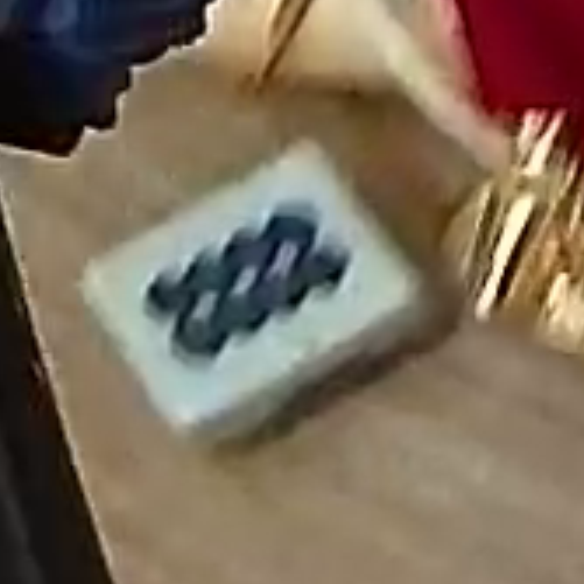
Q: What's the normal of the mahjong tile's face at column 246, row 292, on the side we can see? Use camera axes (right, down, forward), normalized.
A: x=-0.30, y=-0.31, z=-0.90
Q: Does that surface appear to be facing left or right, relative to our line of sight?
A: left
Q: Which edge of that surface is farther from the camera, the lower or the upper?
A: upper
